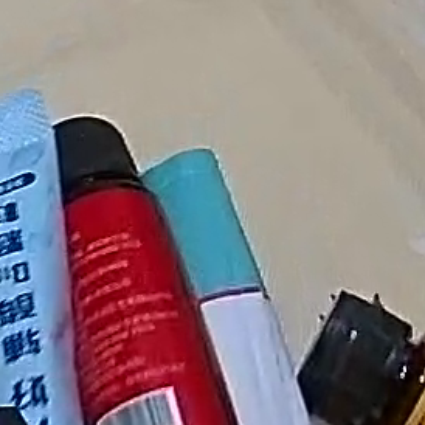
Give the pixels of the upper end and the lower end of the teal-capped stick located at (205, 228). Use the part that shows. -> (173, 154) and (235, 302)
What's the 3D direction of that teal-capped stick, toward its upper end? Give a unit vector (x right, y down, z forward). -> (-0.35, -0.76, 0.55)
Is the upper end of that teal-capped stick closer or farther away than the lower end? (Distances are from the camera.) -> farther away
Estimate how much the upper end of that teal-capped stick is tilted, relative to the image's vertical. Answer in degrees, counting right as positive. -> -23
